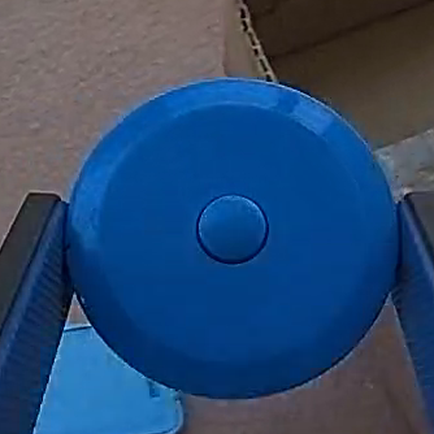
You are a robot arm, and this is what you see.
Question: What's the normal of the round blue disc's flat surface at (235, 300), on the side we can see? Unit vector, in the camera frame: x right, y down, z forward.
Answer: [-0.04, -0.07, -1.00]

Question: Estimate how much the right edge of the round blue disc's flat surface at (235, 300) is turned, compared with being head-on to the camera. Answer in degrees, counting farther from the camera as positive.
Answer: -1

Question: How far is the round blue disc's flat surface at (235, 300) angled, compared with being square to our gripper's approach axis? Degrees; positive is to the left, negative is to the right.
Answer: 2

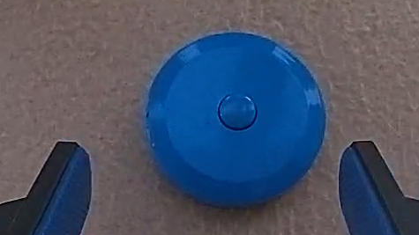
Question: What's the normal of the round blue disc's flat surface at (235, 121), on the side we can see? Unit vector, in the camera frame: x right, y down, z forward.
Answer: [0.04, -0.28, -0.96]

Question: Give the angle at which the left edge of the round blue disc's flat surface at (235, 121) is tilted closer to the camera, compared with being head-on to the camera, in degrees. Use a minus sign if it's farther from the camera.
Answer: 5

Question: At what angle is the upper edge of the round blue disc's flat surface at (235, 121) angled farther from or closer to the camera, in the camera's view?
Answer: Farther by 16 degrees

